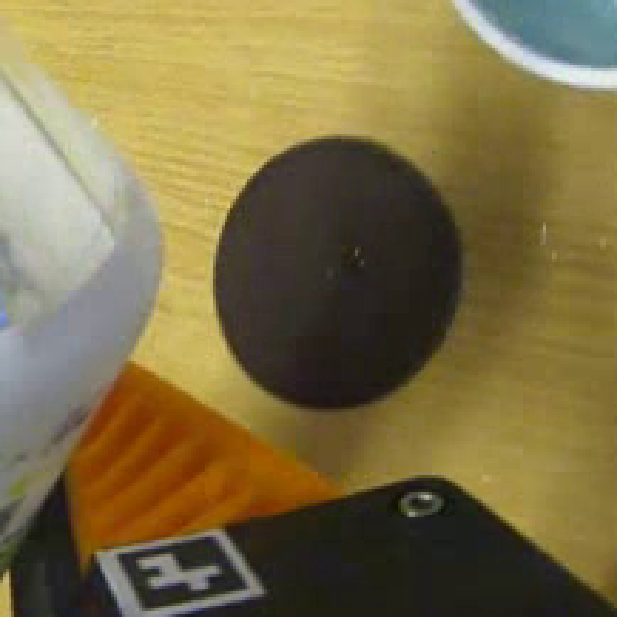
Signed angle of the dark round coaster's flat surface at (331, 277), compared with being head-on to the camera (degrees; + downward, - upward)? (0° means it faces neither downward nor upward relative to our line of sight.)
10

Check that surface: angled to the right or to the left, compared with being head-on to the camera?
To the left.

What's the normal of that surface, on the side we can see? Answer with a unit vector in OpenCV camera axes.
x=-0.60, y=0.16, z=-0.78

